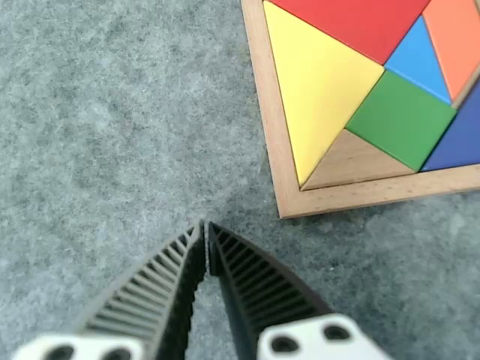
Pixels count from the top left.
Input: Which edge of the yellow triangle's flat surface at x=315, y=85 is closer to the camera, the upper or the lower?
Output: the lower edge
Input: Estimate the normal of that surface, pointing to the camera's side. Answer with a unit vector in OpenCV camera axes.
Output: (-0.06, -0.23, -0.97)
